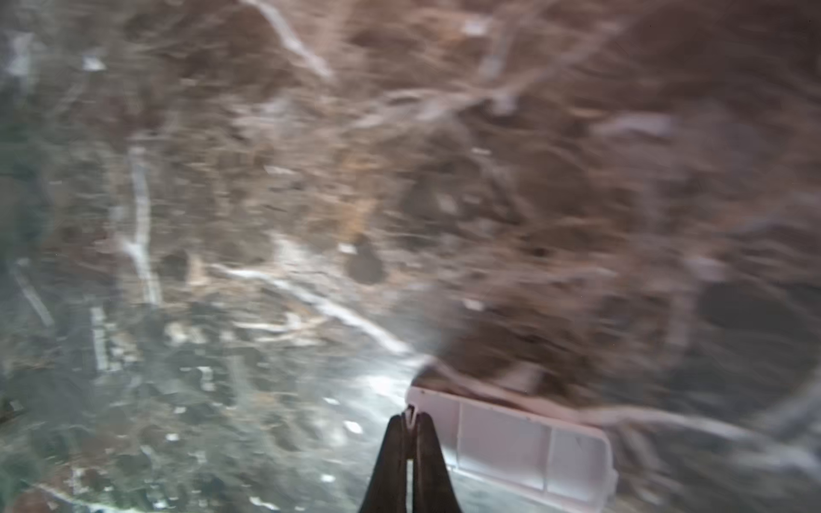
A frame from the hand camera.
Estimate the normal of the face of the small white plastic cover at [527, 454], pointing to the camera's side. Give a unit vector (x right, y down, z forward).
(-0.30, 0.06, -0.95)
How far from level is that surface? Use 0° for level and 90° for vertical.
4 deg.
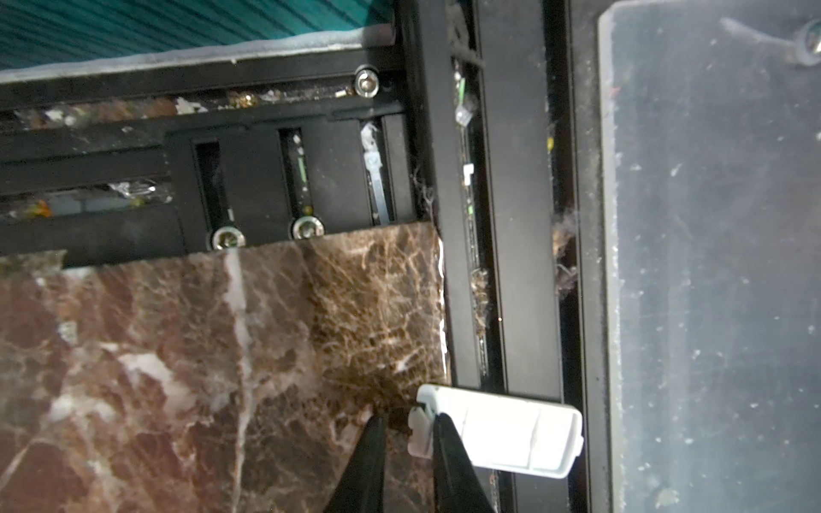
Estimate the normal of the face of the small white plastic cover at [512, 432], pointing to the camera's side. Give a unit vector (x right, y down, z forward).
(0.08, 0.04, -1.00)
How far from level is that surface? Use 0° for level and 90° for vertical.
2 deg.
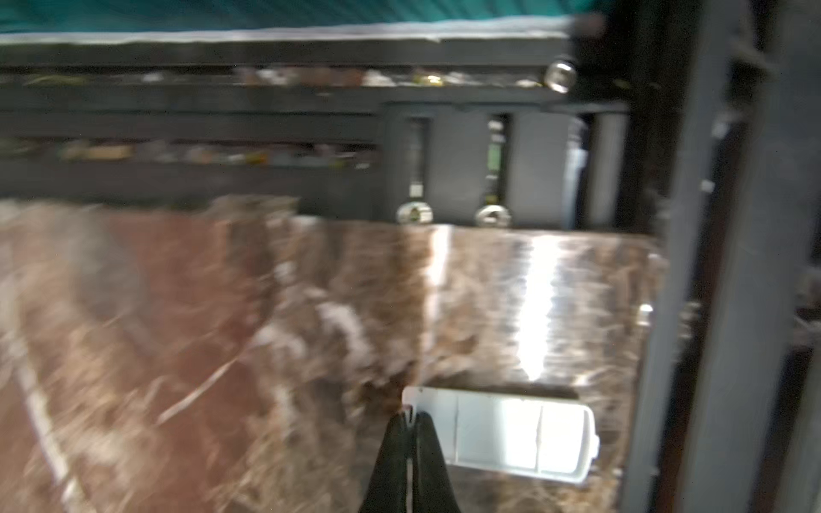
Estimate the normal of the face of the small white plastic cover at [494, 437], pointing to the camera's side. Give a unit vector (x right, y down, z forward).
(-0.20, -0.01, -0.98)
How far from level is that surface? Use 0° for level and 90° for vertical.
9 deg.
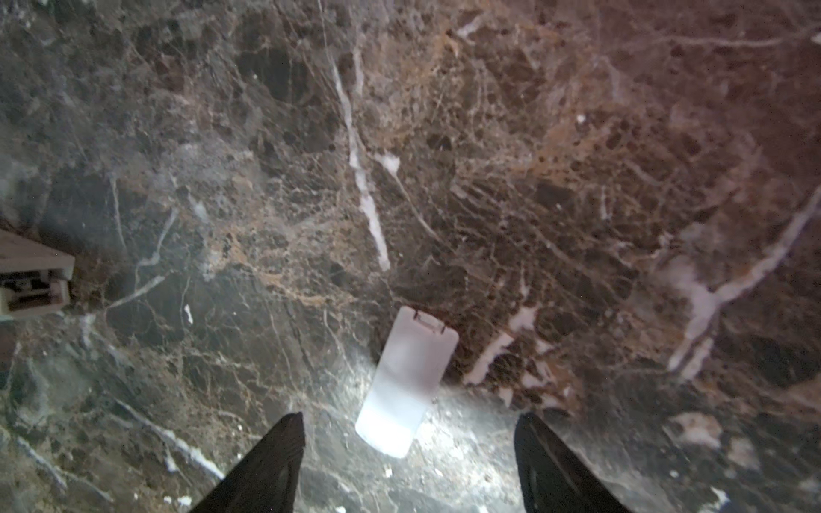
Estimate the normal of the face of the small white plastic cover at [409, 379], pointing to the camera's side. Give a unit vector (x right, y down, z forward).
(-0.24, 0.16, -0.96)
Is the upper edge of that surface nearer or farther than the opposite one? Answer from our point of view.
Nearer.
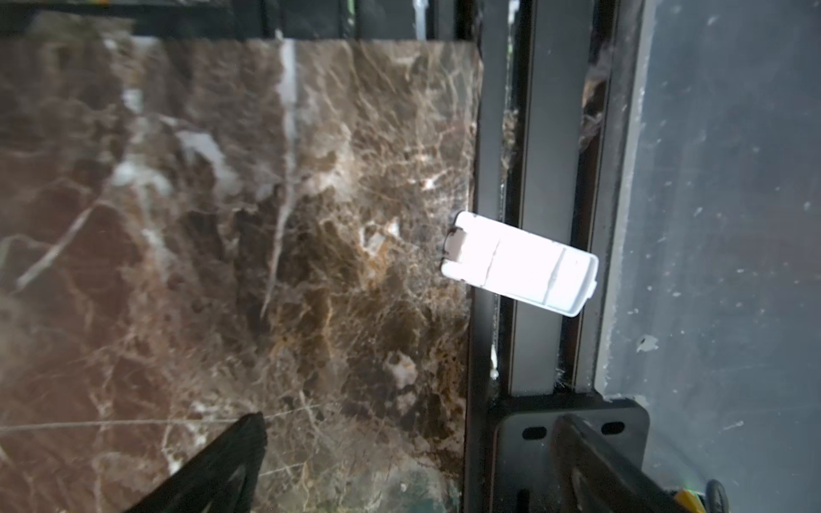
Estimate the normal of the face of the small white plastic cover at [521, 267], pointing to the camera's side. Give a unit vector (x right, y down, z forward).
(0.07, 0.15, -0.99)
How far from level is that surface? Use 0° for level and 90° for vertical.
1 deg.
